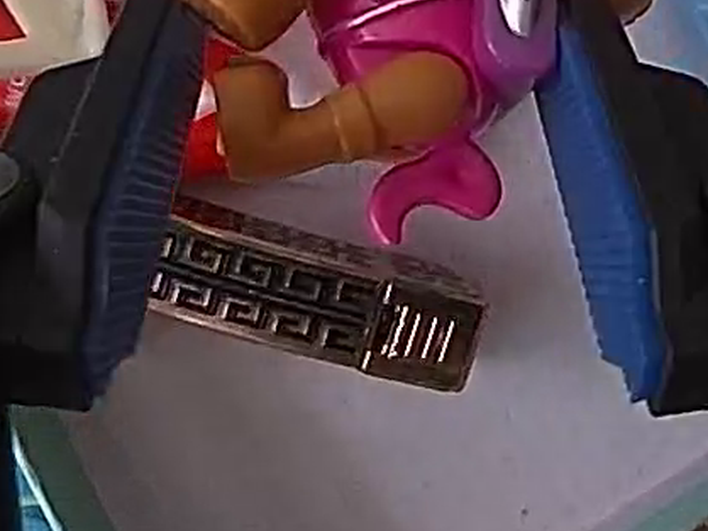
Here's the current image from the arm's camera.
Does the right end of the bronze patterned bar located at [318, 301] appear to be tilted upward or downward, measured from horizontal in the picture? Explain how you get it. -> Ends: right [478, 347]; left [159, 245]
Result: down
